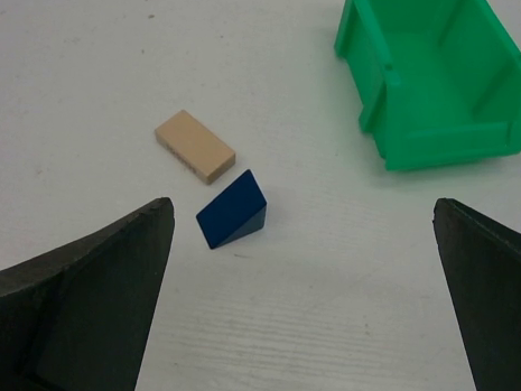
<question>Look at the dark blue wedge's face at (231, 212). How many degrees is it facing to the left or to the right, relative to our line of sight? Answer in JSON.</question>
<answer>{"direction": "left", "degrees": 36}</answer>
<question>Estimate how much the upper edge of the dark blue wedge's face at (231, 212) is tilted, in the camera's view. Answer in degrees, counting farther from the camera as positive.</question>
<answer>2</answer>
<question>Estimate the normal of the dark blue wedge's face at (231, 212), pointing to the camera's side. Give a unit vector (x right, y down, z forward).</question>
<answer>x=-0.53, y=-0.06, z=-0.84</answer>
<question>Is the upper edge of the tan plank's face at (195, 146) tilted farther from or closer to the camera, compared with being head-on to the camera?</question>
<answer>Farther.</answer>
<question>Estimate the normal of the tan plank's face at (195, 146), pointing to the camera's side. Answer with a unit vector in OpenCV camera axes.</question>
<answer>x=0.03, y=-0.43, z=-0.90</answer>
